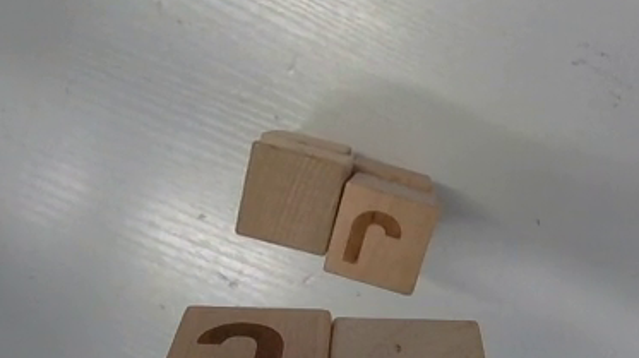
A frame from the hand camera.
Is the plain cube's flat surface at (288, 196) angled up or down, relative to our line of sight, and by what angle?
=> 7 degrees down
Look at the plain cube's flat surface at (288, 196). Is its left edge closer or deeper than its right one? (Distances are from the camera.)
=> Deeper
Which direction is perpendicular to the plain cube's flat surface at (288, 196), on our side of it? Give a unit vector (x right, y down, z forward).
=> (-0.11, 0.10, -0.99)
